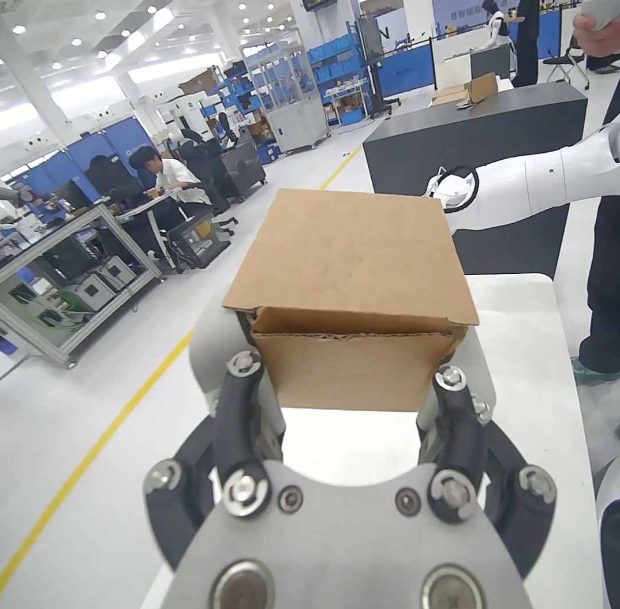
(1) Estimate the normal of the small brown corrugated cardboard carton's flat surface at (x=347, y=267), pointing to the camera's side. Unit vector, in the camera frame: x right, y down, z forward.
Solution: [-0.07, -0.64, -0.77]
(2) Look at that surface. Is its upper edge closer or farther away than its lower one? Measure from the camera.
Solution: farther away
